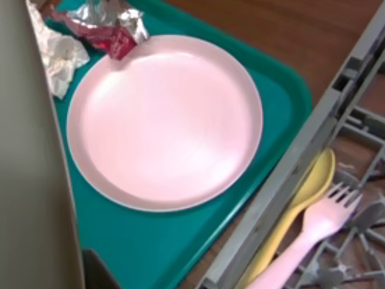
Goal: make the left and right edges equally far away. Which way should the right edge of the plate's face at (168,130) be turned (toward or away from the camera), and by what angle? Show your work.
Normal (right, down, forward): [-0.07, -0.35, -0.93]
Result: Turn it 7 degrees away from the camera
